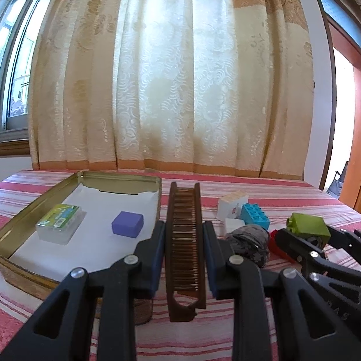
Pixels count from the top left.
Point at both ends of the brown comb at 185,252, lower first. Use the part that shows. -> 189,321 and 181,181
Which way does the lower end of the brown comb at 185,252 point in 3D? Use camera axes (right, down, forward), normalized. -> [0.03, 0.73, -0.69]
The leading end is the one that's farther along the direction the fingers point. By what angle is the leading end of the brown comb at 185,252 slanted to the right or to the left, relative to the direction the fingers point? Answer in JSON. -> {"direction": "left", "degrees": 3}
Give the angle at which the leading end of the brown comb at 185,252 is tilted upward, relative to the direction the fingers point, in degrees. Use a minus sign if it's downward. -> 32
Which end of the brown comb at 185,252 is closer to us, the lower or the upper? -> lower
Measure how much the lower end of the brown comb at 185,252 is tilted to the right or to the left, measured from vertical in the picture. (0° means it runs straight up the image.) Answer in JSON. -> {"direction": "right", "degrees": 3}
